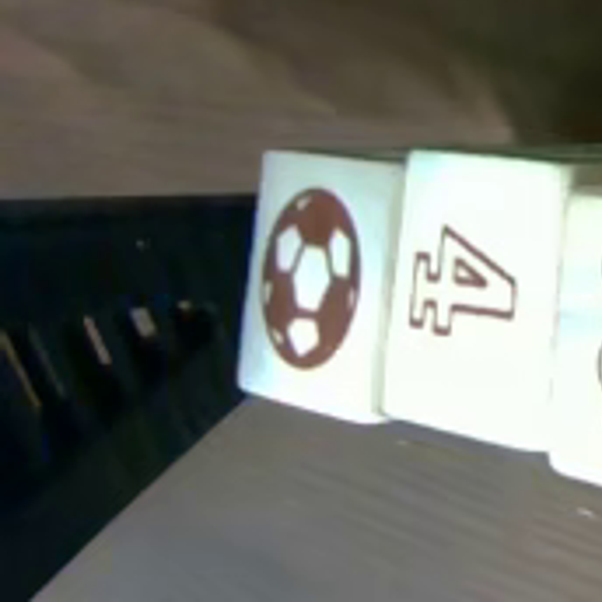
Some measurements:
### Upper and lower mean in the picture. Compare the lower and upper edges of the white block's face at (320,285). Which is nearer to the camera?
The upper edge

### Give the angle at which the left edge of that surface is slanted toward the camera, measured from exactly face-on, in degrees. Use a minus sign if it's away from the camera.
-60

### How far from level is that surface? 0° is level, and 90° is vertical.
16 deg

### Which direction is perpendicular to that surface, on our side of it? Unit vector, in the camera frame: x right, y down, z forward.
[-0.87, 0.12, -0.48]

